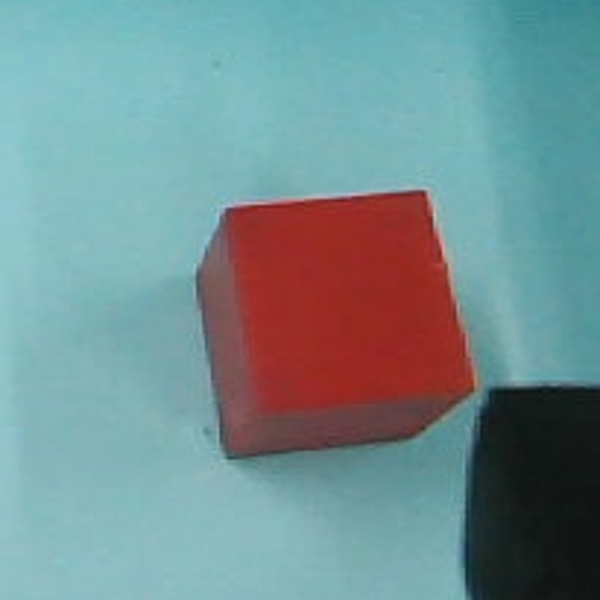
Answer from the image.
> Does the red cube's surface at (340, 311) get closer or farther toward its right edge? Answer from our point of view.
farther
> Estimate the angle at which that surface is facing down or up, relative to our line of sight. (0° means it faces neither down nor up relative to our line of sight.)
18° up
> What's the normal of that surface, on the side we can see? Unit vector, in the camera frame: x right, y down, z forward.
[0.20, -0.31, -0.93]
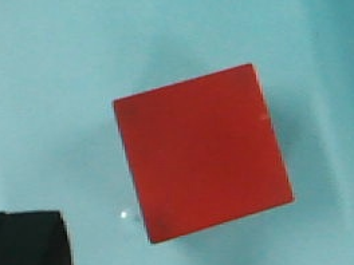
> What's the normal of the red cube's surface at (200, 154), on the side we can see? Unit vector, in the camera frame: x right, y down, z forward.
[0.04, -0.11, -0.99]
